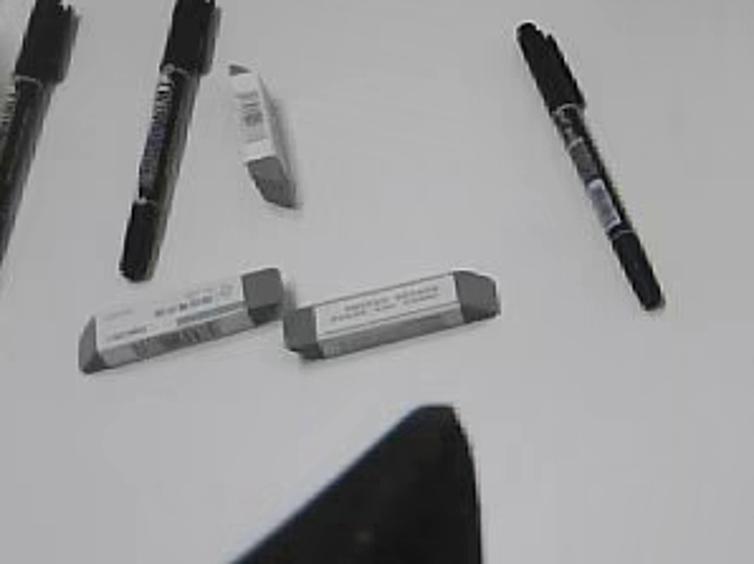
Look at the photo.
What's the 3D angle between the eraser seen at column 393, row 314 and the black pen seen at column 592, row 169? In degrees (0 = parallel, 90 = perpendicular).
85 deg
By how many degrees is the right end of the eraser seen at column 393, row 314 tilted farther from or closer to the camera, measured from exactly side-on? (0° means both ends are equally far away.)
7 deg closer
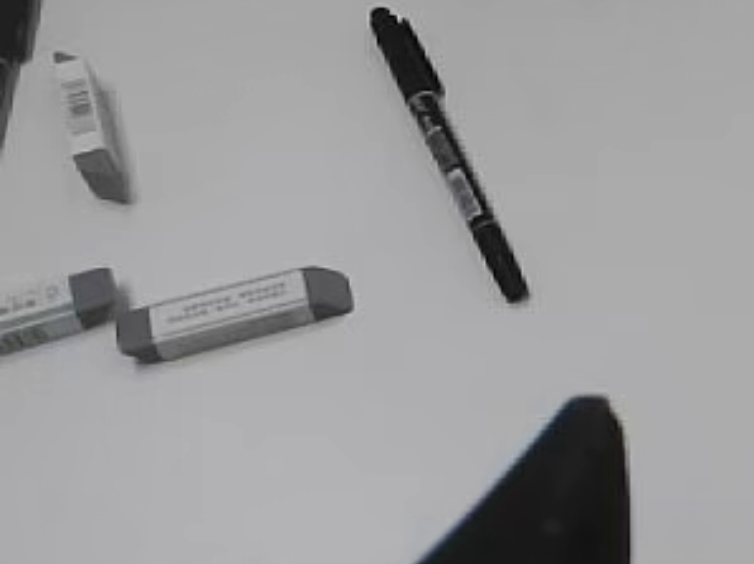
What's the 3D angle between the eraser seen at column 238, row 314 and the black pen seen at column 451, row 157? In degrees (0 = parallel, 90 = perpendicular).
85 deg
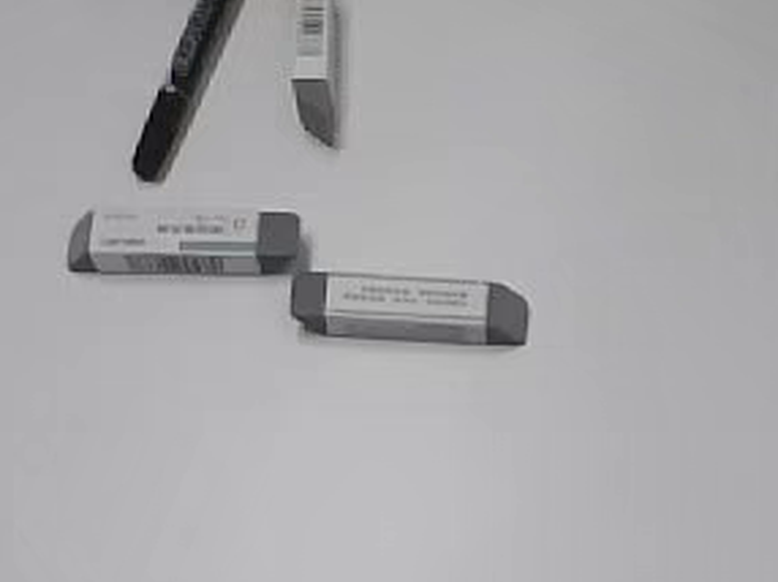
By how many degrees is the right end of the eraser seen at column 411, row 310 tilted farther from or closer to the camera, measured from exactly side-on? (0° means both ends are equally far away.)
6 deg closer
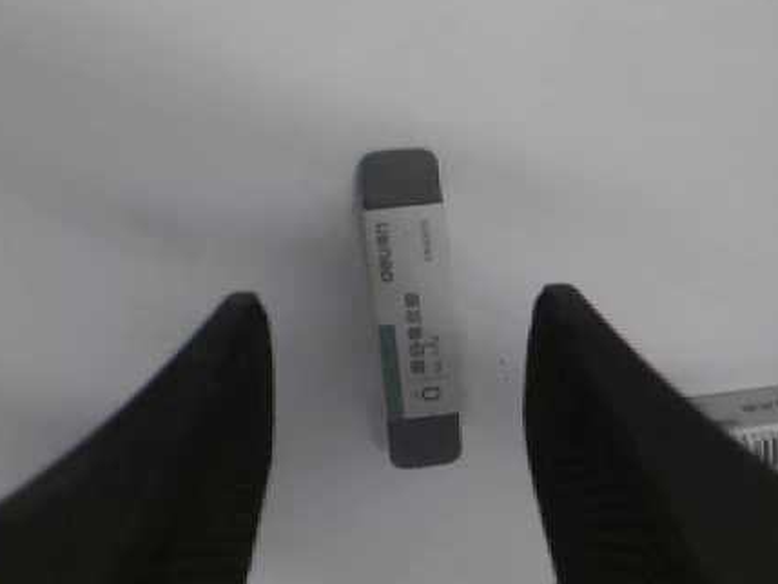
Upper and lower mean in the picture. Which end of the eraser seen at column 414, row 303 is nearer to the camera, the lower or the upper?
Upper
